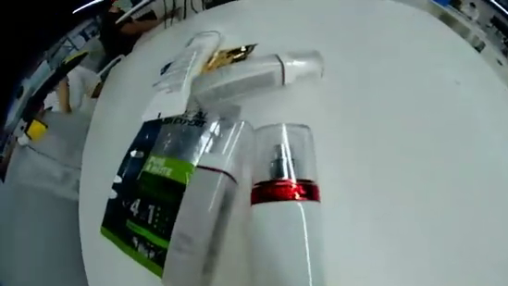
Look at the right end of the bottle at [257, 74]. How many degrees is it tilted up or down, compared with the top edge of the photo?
up by 14 degrees
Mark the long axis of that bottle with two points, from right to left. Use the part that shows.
[323, 63] and [193, 95]
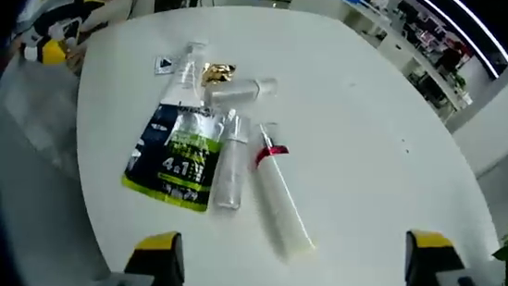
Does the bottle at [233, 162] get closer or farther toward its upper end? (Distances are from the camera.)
farther
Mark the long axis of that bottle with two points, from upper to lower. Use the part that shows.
[241, 116] and [227, 208]
